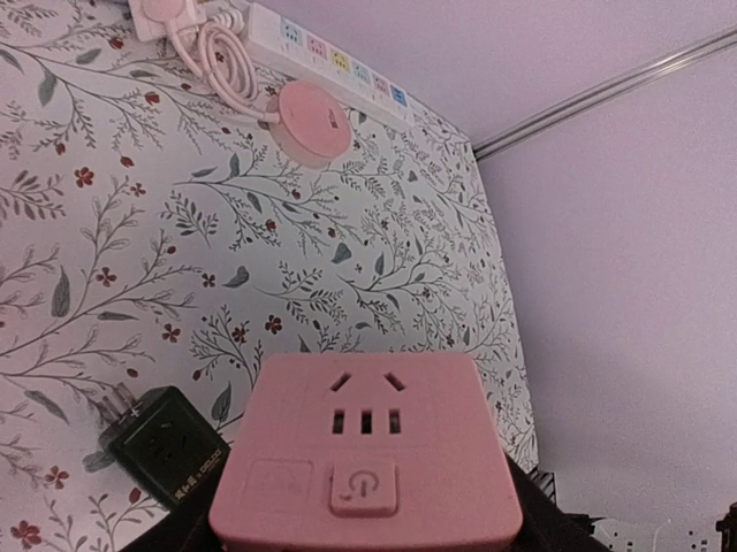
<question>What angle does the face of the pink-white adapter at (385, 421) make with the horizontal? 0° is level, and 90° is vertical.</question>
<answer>55°</answer>
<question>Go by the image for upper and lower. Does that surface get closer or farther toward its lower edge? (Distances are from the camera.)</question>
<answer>Closer</answer>
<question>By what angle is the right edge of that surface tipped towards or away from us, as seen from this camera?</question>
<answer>Away by 4°</answer>
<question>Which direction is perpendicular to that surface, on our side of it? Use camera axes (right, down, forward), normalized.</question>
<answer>(0.03, -0.88, -0.48)</answer>
